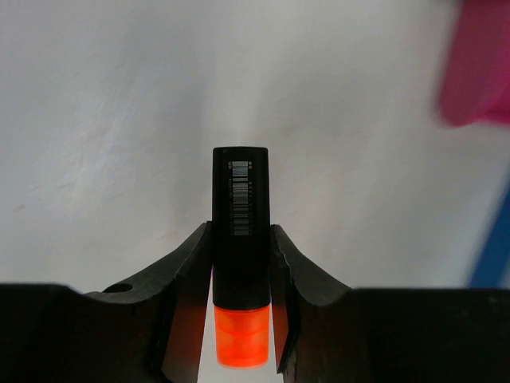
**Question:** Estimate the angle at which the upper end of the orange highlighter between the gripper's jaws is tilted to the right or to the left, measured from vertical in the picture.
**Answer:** 0°

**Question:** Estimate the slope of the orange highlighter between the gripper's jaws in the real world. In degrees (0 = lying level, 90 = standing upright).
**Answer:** 10°

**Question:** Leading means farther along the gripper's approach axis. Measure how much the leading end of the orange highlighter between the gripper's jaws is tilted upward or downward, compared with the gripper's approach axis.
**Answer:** 42° up

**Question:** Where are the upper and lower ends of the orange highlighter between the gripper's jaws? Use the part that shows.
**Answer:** x=241, y=147 and x=242, y=368

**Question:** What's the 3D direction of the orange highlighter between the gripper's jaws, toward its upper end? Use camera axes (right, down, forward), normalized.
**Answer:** (0.00, -1.00, -0.04)

